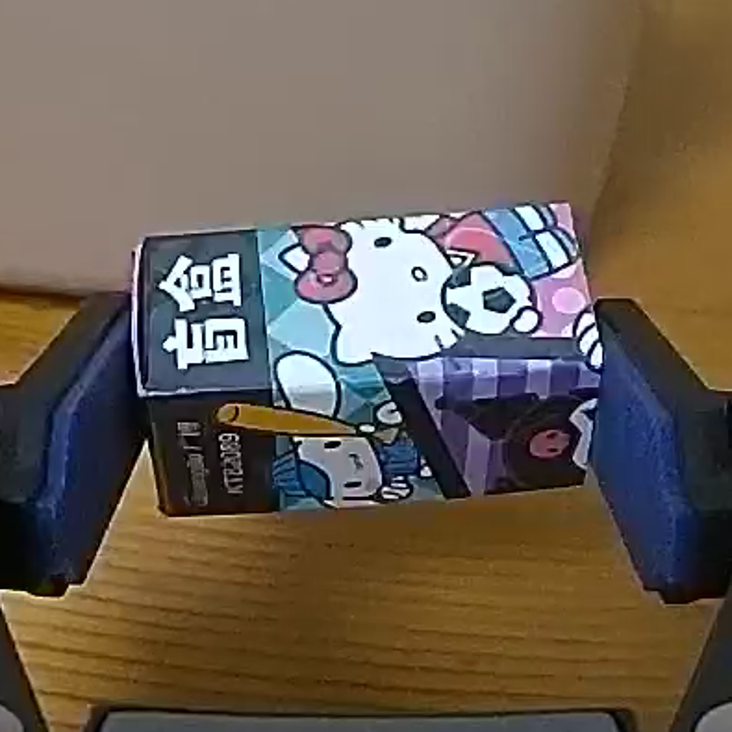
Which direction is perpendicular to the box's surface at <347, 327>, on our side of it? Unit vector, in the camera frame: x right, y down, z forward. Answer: x=-0.04, y=-0.64, z=-0.77
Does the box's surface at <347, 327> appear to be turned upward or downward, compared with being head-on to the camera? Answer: Upward.
